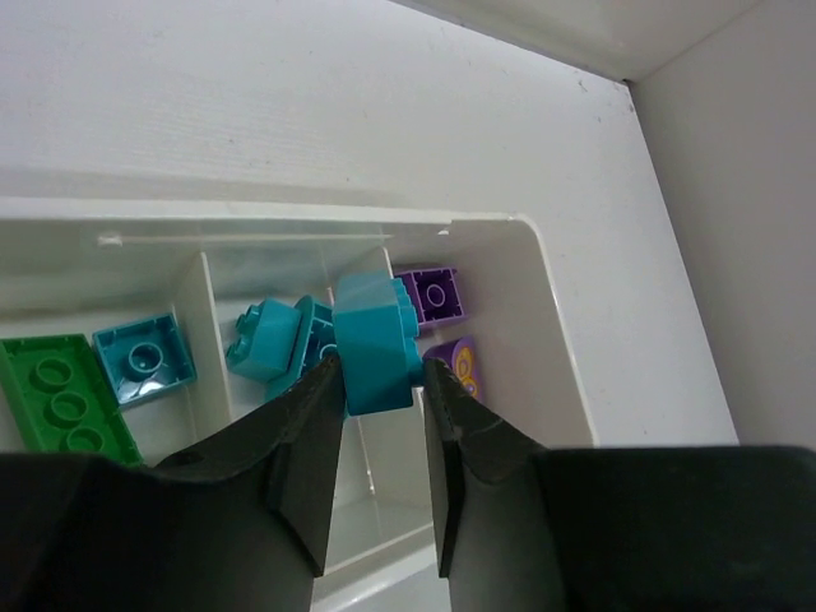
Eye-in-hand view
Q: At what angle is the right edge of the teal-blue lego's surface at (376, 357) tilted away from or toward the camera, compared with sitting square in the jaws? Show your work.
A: Normal (right, down, forward): [-0.05, 0.09, -0.99]
Line between the fingertips: [1.00, -0.01, -0.01]
Result: 3° toward the camera.
